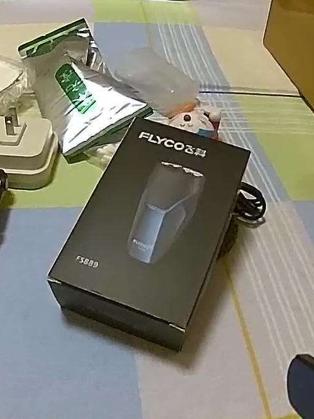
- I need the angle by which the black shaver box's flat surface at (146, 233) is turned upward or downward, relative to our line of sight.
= 30 degrees upward.
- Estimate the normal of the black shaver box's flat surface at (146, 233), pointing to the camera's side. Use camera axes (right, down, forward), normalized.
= (0.03, -0.54, -0.84)
